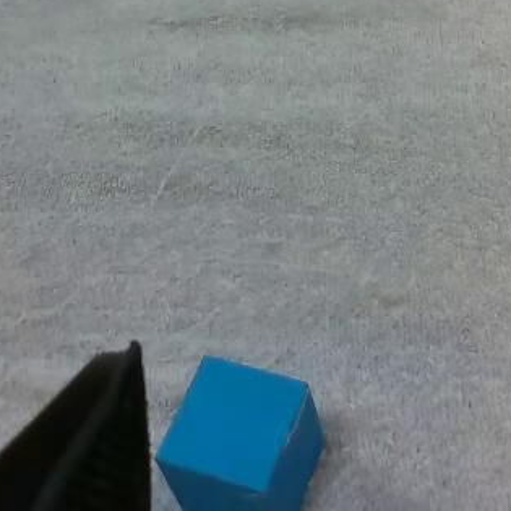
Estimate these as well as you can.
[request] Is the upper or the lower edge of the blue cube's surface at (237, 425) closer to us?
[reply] Lower
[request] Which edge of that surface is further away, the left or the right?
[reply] Left
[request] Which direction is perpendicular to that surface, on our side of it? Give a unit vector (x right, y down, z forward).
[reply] (-0.17, -0.64, -0.75)
